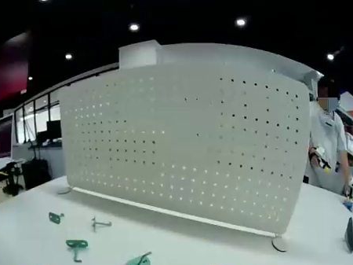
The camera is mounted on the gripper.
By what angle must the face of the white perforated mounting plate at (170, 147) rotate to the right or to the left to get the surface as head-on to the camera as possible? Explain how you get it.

Normal (right, down, forward): [-0.26, 0.03, -0.97]
Result: turn it 17 deg right

